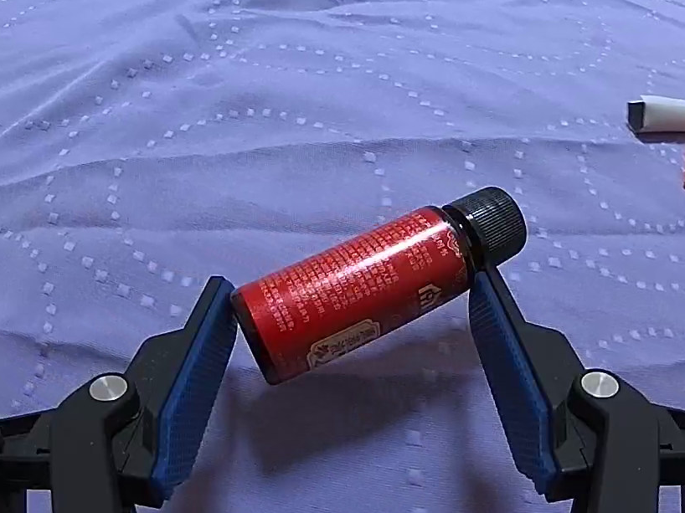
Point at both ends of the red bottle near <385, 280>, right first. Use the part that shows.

<518, 207> and <249, 346>

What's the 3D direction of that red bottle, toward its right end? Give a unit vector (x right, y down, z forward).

x=0.87, y=-0.43, z=0.24

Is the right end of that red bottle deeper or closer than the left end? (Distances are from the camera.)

Deeper

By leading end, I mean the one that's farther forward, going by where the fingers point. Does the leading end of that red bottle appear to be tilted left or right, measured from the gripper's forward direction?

Right

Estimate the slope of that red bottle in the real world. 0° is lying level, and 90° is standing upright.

4 degrees

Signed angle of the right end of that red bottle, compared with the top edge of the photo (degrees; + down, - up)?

-28

